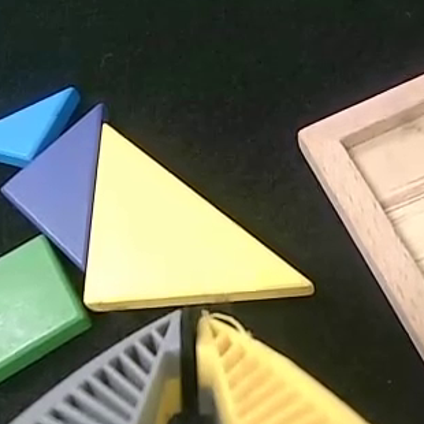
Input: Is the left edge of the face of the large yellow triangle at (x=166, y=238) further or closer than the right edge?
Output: further
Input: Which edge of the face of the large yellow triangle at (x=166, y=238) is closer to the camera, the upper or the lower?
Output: lower
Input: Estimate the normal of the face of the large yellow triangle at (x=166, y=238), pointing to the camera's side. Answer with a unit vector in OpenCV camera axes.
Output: (-0.22, -0.46, -0.86)
